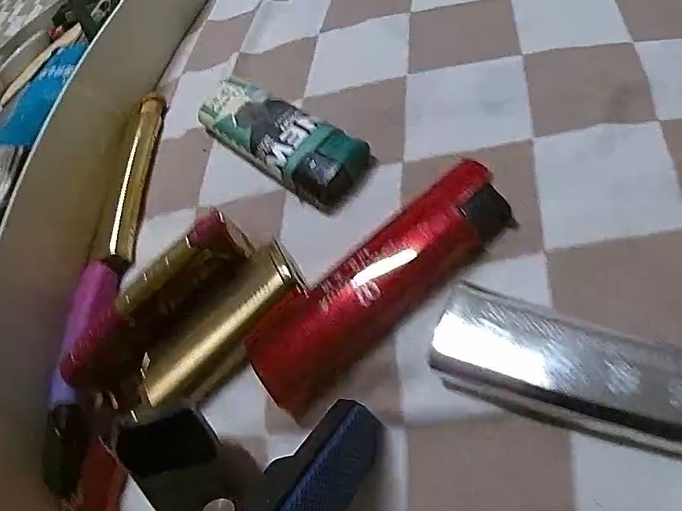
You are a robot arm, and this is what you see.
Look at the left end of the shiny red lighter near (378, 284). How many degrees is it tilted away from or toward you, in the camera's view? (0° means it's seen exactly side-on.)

Away from me by 1°.

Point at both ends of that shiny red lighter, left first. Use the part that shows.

(263, 389) and (500, 185)

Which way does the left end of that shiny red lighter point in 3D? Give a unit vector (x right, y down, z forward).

x=-0.78, y=0.63, z=0.05

